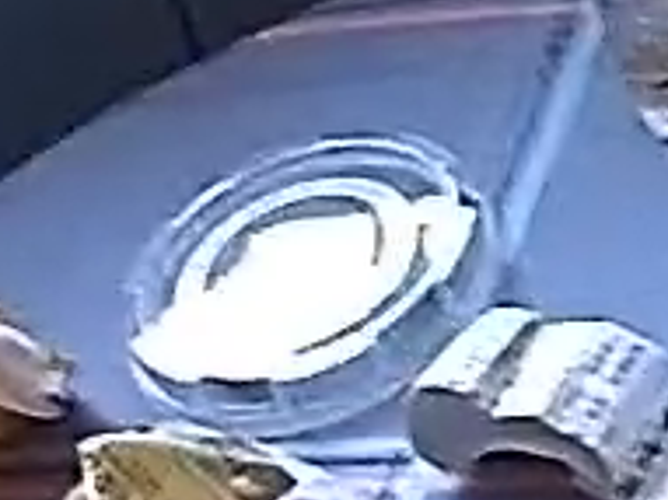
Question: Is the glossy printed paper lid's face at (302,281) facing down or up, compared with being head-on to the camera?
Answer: up

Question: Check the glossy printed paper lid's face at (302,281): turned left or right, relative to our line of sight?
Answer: left

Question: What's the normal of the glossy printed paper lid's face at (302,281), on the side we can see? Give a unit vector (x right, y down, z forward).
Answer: (-0.32, -0.74, -0.59)

